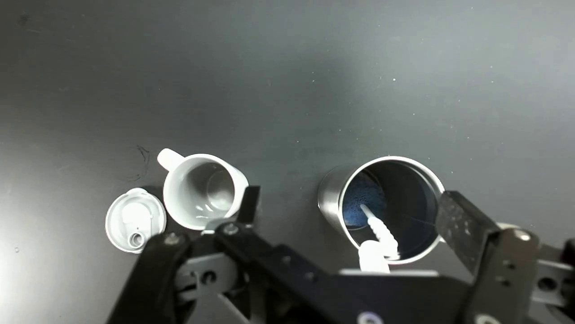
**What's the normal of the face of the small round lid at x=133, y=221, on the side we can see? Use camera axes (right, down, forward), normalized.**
[0.02, -0.18, -0.98]

